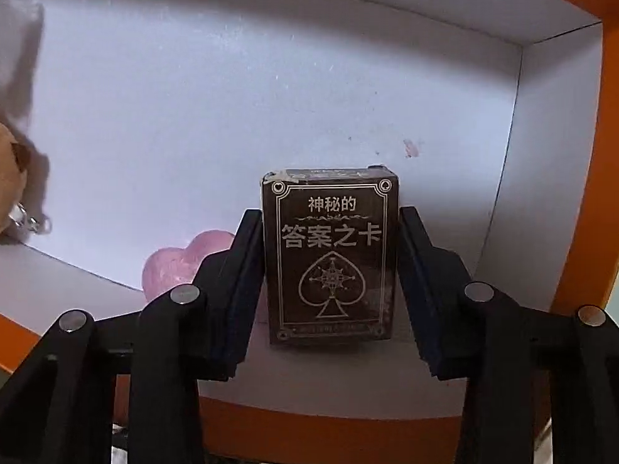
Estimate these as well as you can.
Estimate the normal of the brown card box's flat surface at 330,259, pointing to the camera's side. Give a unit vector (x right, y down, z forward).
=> (0.06, 0.20, -0.98)
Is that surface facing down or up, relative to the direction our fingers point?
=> up
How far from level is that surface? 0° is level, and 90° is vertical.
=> 4 deg
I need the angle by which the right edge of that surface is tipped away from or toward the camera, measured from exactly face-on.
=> away by 7 deg
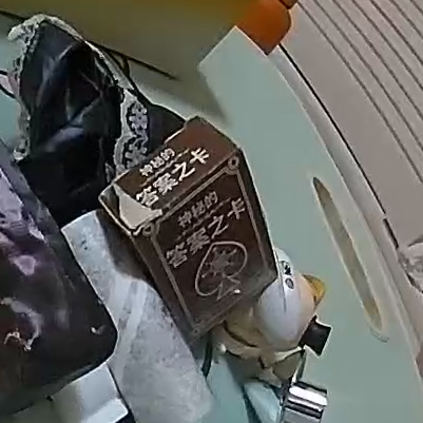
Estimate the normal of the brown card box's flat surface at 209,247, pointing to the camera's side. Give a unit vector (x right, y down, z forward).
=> (0.59, 0.49, -0.64)
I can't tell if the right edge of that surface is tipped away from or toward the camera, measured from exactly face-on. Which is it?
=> away
